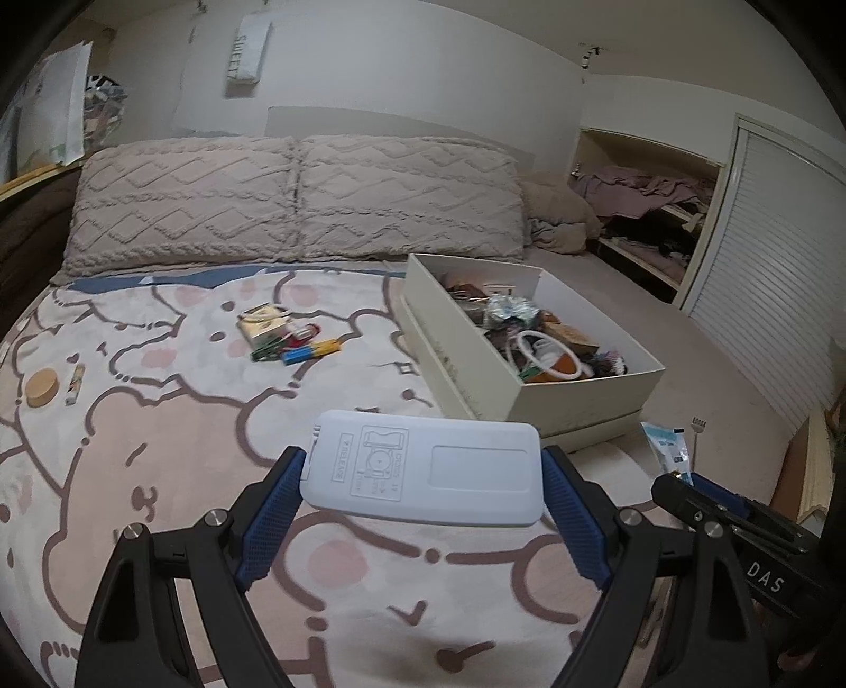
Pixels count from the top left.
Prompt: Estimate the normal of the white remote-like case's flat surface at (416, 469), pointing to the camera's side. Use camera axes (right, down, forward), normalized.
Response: (0.00, -0.61, -0.79)

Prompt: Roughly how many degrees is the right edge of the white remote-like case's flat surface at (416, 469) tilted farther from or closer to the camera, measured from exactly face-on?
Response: Closer by 1°

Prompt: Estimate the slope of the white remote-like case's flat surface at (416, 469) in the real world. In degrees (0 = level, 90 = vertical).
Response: 21°

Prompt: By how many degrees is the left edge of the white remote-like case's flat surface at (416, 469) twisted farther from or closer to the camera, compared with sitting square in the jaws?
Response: Farther by 1°

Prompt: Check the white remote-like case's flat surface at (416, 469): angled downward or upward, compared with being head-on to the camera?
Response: Up

